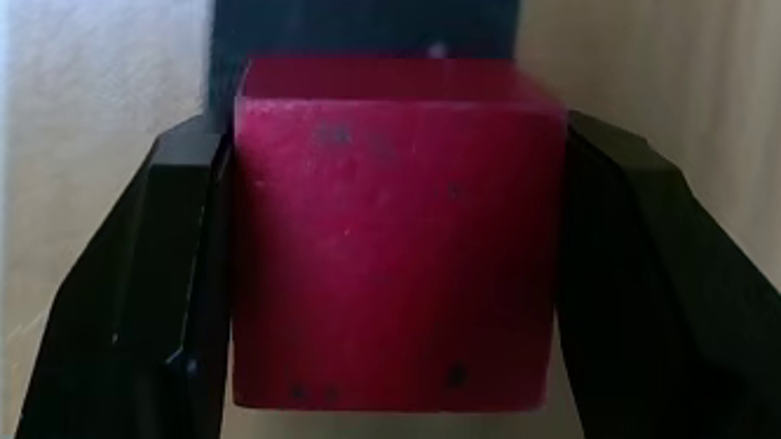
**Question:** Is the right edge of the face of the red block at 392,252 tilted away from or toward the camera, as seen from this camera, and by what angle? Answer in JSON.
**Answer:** {"direction": "away", "degrees": 7}

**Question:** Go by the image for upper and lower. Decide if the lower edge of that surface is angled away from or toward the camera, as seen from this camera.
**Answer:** away

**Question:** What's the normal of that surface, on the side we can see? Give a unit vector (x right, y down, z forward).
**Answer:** (0.11, 0.31, -0.95)

